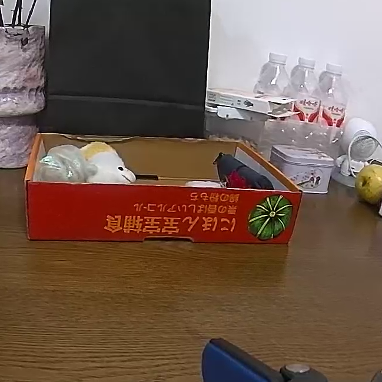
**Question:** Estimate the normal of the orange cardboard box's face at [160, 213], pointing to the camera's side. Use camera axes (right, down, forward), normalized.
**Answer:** x=0.24, y=0.40, z=-0.88

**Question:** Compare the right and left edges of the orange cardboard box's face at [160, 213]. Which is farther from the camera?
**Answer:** Right

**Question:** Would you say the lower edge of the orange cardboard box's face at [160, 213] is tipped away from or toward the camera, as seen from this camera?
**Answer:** Away

